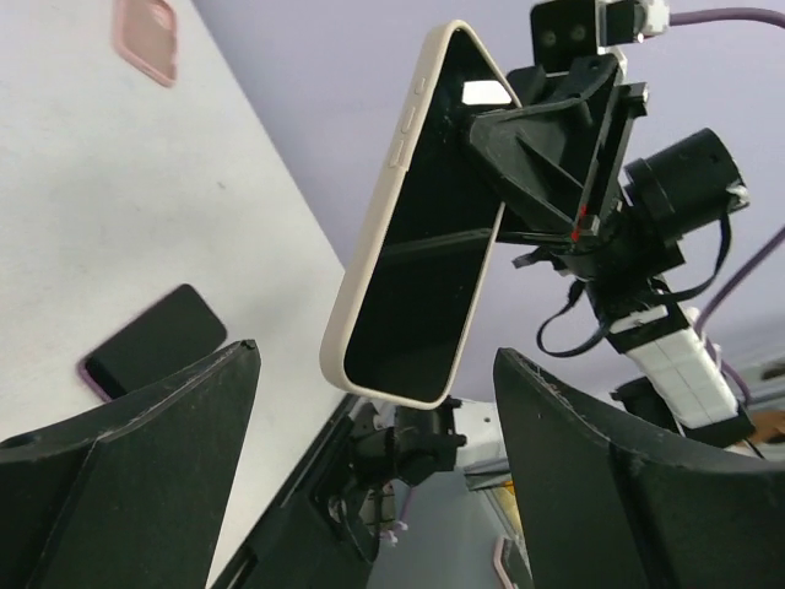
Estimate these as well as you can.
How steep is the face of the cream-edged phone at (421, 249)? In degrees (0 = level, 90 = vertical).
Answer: 36°
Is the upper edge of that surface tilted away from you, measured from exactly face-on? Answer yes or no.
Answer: no
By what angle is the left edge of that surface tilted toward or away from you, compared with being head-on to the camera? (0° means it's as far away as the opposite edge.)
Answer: 50° toward
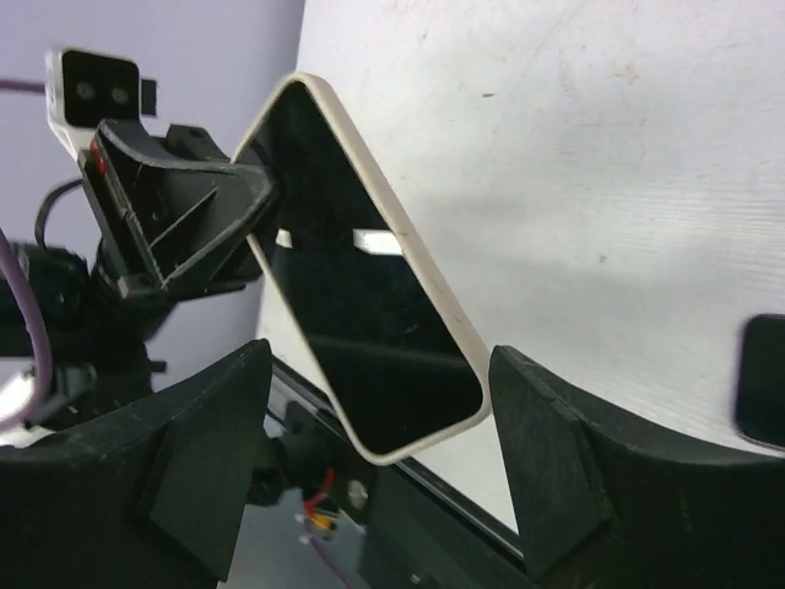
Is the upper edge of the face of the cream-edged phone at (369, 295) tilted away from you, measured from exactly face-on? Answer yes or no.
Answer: no
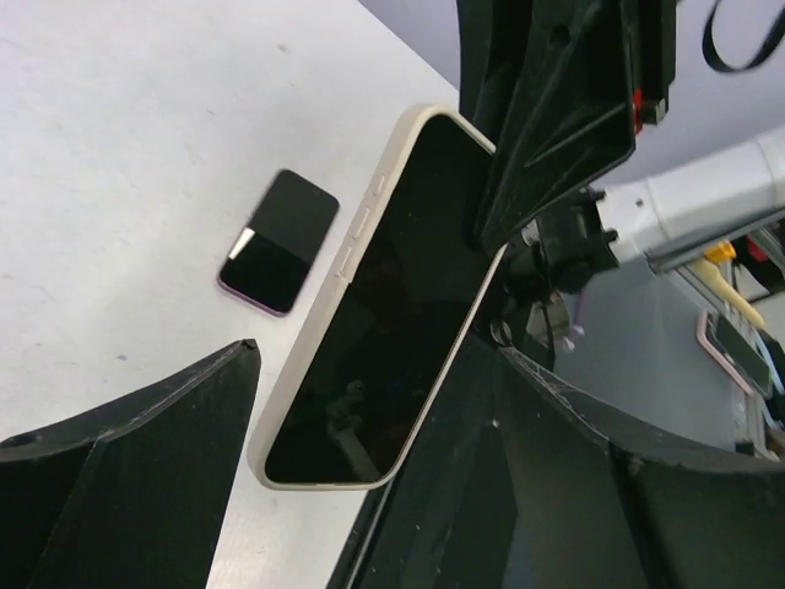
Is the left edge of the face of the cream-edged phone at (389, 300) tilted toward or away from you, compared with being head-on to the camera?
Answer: toward
